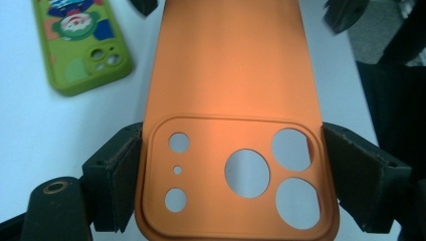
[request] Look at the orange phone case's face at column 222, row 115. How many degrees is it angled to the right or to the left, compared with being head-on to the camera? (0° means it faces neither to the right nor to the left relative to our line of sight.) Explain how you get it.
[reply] Normal (right, down, forward): x=0.05, y=-0.36, z=-0.93
Result: 5 degrees right
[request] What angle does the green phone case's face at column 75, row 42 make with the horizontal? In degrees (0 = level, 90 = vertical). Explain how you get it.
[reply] Normal (right, down, forward): x=0.01, y=-0.40, z=-0.92
Up: x=0.03, y=-0.39, z=-0.92
Result: 1 degree
